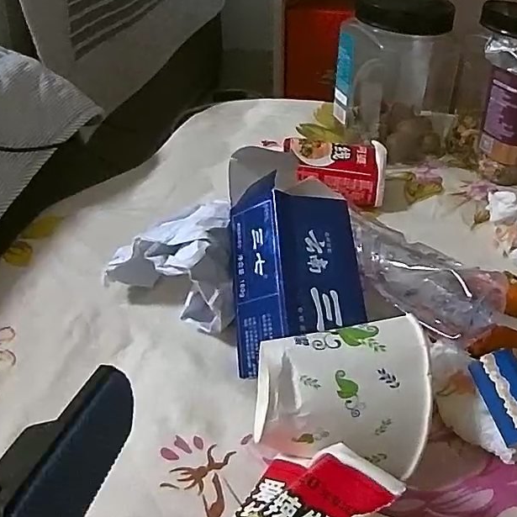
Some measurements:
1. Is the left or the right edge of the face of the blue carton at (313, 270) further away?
Right
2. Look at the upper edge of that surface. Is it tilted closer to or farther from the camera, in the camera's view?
Farther
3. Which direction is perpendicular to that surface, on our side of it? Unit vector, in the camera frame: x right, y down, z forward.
[0.38, -0.33, -0.86]
